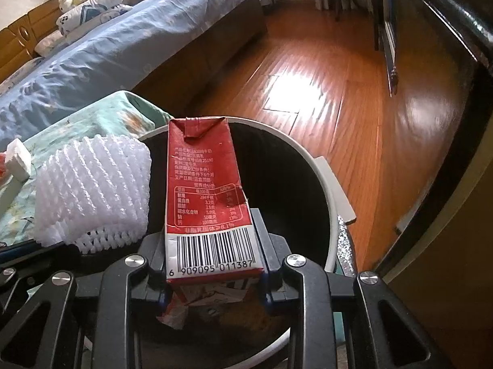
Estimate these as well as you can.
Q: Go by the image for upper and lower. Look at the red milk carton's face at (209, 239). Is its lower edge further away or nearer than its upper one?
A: nearer
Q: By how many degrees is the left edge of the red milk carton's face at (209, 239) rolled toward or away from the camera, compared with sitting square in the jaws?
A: 0 degrees
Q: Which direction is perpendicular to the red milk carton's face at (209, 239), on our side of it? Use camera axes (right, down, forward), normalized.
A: (0.11, -0.65, -0.75)
